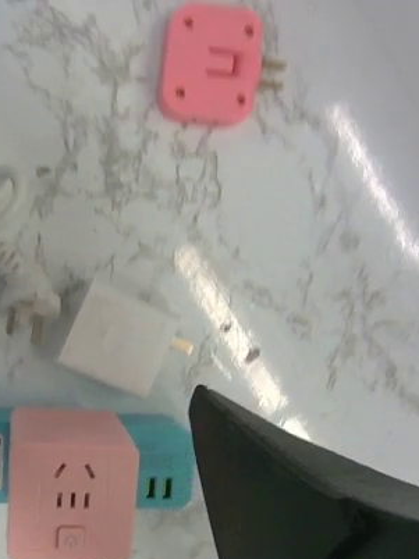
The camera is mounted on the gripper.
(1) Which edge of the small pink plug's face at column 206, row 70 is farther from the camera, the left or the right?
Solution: right
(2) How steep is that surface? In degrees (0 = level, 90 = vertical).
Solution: 1 deg
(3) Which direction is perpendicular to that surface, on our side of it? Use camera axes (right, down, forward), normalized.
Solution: (0.34, -0.01, -0.94)
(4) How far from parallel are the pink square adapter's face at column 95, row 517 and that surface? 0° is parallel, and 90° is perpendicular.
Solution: 2 deg
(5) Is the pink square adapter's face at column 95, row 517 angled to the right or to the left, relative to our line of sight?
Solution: right
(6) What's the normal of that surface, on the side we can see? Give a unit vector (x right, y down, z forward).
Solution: (0.35, 0.02, -0.94)
